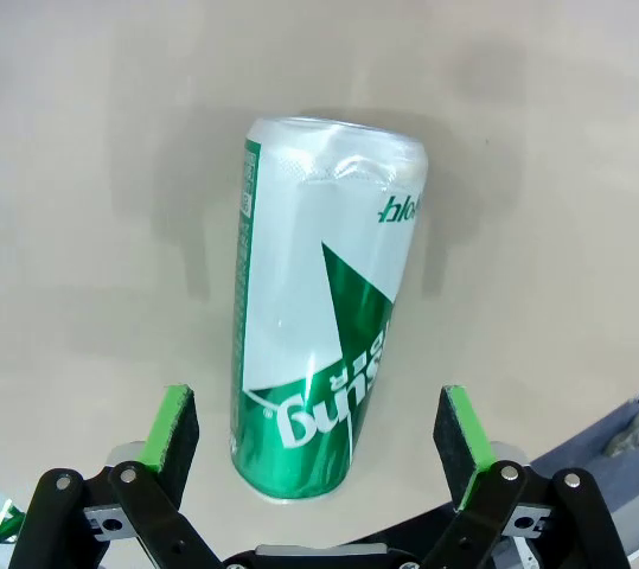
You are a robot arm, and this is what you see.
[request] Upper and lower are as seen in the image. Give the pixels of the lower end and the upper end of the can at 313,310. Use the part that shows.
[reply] 293,499 and 334,120
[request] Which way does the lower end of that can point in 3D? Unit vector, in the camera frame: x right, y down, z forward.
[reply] x=-0.10, y=0.92, z=0.39
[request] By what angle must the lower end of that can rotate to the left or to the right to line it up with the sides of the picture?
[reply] Turn it 6 degrees right.
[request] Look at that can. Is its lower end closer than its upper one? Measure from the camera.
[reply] Nope.
